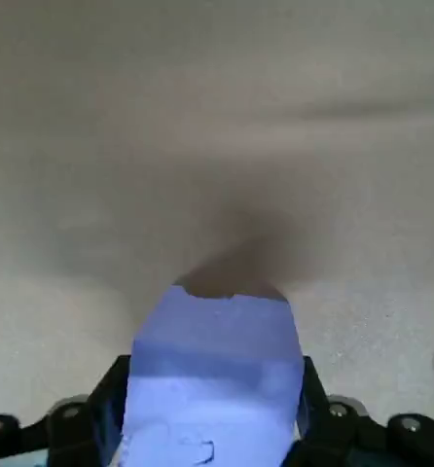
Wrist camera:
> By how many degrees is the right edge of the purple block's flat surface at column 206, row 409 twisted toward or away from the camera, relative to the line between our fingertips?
1° toward
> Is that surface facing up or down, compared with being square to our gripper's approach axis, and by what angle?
5° up
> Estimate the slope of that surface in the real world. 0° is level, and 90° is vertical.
9°
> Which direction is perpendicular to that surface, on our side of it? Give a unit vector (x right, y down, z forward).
[-0.07, 0.02, -1.00]
